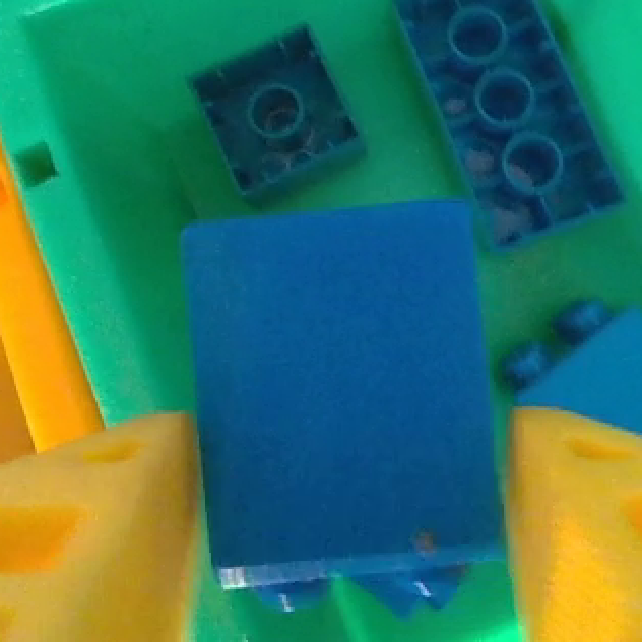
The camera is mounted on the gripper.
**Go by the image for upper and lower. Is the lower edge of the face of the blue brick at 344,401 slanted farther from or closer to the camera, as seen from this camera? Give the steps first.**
Normal (right, down, forward): (-0.06, 0.12, -0.99)
Result: Farther.

